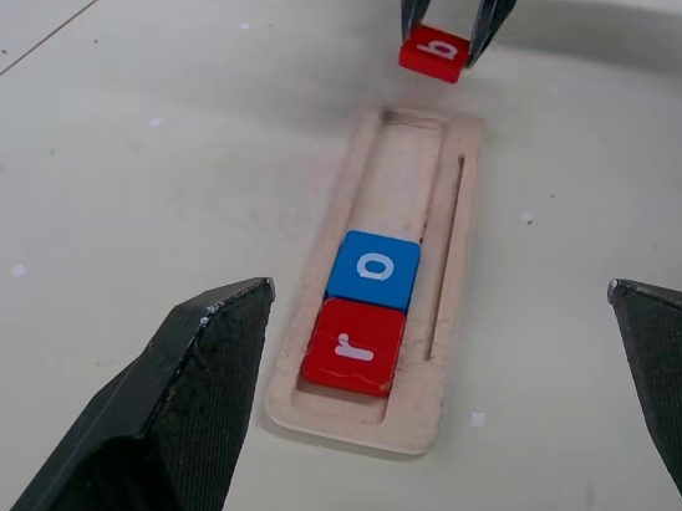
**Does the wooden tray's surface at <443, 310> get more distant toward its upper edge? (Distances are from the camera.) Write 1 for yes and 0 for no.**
1

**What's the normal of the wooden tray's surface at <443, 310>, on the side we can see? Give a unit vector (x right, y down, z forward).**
x=-0.06, y=-0.54, z=-0.84

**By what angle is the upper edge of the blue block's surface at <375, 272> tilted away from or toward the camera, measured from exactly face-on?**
away from the camera by 31°

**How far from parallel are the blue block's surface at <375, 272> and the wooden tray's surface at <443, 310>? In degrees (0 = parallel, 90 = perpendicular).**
1°

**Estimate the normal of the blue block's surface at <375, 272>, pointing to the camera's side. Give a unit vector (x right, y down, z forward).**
x=-0.06, y=-0.55, z=-0.83

